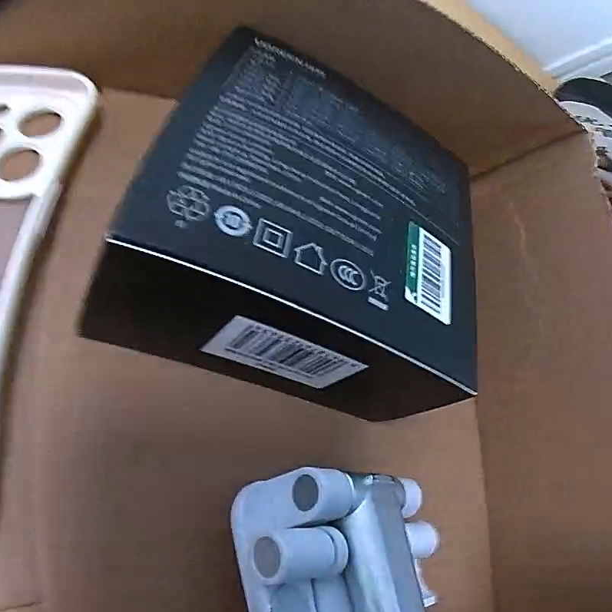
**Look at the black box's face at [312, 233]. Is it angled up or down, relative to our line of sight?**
Up

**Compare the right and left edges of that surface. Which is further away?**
The right edge

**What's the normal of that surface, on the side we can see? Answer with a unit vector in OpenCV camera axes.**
x=0.53, y=-0.39, z=-0.75

